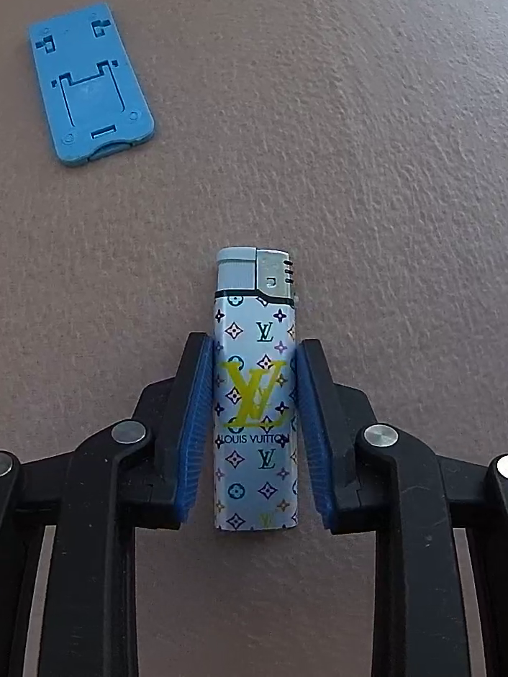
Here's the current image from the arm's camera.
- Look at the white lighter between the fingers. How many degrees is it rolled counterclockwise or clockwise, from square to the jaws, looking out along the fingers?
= counterclockwise by 3°
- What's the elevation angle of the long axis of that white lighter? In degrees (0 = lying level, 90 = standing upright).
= 1°
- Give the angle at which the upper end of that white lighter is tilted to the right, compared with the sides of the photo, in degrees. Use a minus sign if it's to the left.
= -2
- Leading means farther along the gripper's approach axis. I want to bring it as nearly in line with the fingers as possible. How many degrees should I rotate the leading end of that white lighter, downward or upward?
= turn it downward by 53°
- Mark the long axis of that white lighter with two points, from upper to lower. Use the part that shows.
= (x=249, y=246) and (x=259, y=531)
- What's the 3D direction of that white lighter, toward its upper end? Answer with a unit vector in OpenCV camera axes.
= (-0.04, -0.99, 0.14)
